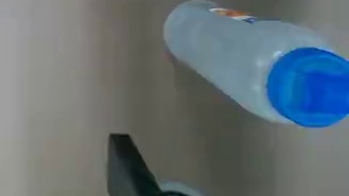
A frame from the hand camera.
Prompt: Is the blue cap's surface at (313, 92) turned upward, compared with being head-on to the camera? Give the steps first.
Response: Normal (right, down, forward): [0.04, 0.19, -0.98]
Result: No

